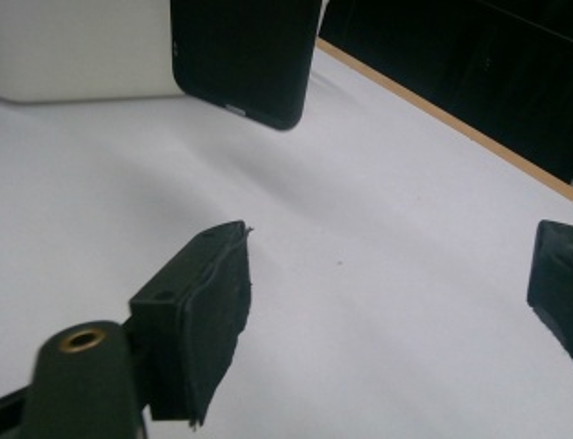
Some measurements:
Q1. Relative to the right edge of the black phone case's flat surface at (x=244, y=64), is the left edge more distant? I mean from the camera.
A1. Yes.

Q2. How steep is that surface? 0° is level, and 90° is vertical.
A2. 85°.

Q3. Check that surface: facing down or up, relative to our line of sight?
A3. Down.

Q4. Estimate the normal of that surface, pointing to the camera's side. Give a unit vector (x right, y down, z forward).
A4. [-0.35, 0.48, -0.80]

